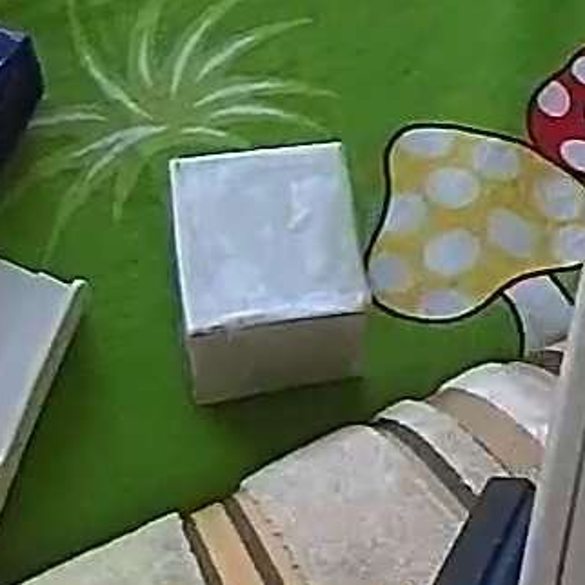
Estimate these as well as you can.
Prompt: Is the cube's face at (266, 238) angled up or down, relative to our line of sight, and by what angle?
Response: 31° up.

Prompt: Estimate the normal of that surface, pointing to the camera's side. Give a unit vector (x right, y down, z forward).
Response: (-0.01, -0.47, -0.88)

